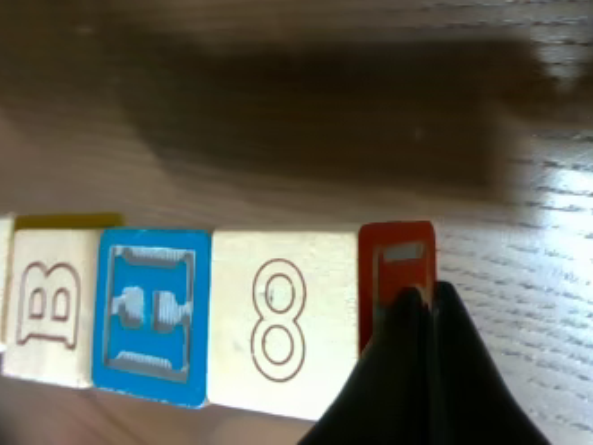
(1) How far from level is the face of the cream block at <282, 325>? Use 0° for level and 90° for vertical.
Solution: 27 degrees
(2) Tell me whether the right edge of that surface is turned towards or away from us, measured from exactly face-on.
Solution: towards
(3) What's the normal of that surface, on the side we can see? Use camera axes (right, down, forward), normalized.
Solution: [-0.60, 0.02, -0.80]
